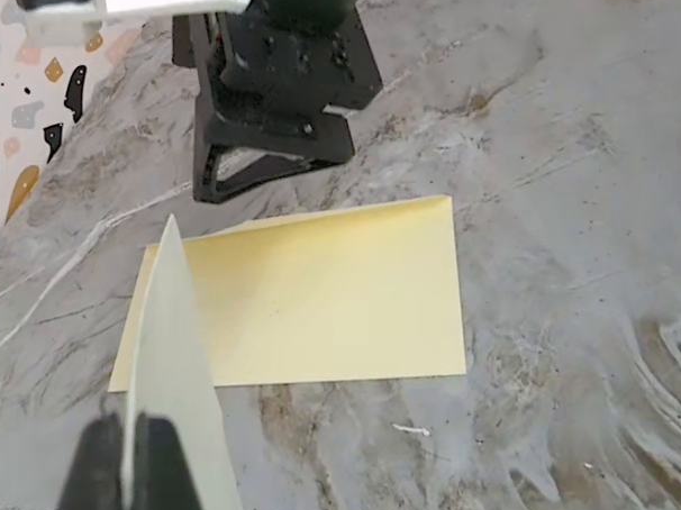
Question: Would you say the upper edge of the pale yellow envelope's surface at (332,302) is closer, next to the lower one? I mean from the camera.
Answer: No

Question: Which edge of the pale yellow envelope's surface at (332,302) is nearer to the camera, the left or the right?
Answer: The right edge

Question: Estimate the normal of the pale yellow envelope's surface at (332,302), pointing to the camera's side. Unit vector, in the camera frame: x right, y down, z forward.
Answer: x=-0.32, y=-0.59, z=-0.74

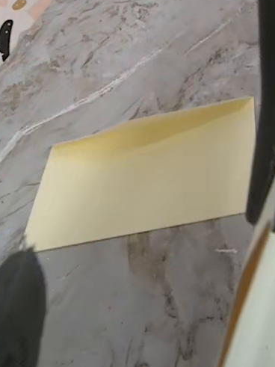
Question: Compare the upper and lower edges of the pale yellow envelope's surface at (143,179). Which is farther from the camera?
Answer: The upper edge

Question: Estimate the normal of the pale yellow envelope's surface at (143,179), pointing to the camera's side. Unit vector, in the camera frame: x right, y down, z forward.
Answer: x=-0.42, y=-0.54, z=-0.73

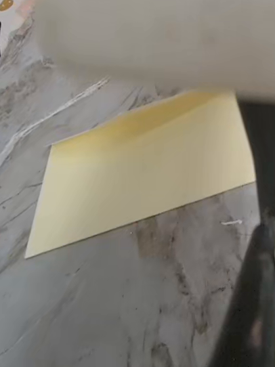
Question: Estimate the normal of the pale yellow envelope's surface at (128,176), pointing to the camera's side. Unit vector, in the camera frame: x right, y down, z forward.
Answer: x=-0.50, y=-0.44, z=-0.74

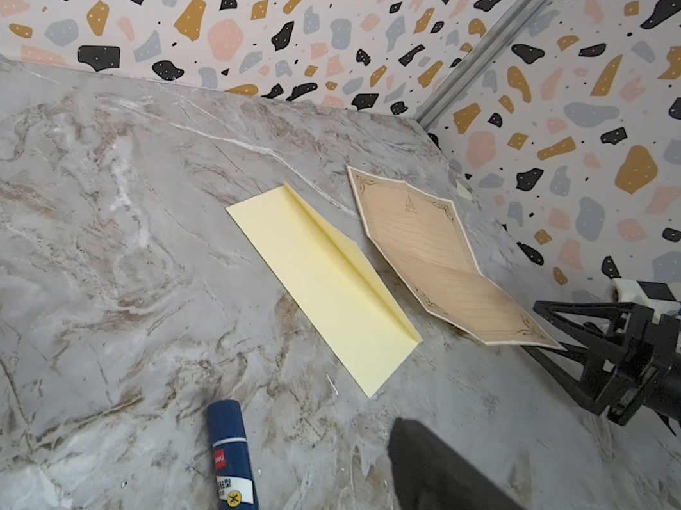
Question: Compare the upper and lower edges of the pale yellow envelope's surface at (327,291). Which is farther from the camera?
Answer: The upper edge

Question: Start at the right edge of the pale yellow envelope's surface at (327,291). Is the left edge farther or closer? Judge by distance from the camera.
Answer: Closer

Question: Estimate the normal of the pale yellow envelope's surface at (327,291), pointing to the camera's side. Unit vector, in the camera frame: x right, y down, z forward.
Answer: x=0.59, y=-0.56, z=-0.58

